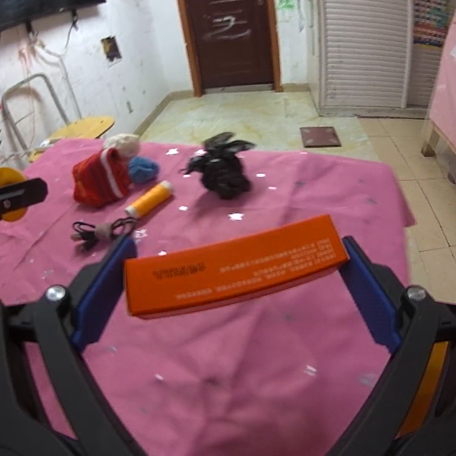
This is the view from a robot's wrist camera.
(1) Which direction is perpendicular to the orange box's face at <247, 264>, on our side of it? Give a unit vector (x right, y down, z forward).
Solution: [-0.05, -0.39, -0.92]
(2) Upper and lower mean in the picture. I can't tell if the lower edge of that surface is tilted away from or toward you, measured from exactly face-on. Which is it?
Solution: Toward
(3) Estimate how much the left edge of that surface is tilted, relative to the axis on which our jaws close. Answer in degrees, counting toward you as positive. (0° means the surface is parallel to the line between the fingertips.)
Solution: -1
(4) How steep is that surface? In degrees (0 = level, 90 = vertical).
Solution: 18 degrees
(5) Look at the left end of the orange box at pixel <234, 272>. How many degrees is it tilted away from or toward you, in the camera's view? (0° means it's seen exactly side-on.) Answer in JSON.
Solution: {"direction": "toward", "degrees": 3}
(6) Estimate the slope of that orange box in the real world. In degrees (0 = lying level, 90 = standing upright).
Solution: 1 degree
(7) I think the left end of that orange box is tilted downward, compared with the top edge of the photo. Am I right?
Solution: Yes
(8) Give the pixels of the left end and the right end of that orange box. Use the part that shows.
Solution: <124, 294> and <342, 237>
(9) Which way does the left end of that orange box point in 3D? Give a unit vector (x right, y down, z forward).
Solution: [-0.97, 0.25, -0.07]
